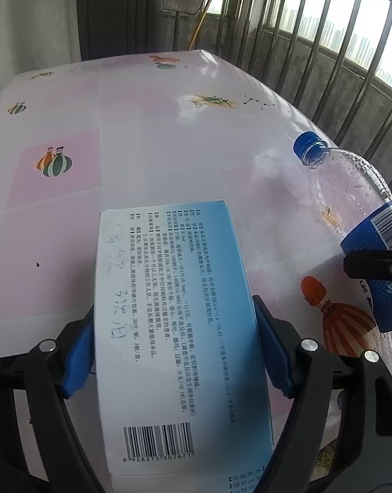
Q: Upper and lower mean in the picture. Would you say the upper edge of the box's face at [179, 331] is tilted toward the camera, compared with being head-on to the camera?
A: No
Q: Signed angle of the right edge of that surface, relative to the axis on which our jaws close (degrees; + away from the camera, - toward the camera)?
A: 2
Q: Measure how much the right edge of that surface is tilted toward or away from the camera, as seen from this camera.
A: Away by 3°
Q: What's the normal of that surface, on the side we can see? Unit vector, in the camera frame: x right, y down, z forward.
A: [0.12, -0.51, -0.85]
